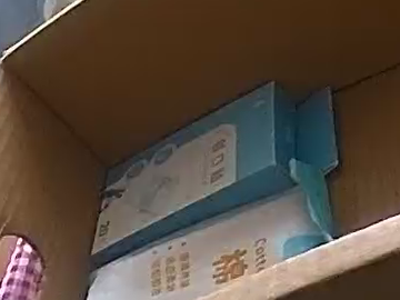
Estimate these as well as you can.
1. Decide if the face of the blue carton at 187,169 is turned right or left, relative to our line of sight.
left
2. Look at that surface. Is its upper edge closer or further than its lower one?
further
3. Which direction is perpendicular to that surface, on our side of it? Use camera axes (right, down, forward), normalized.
(-0.59, -0.65, -0.49)
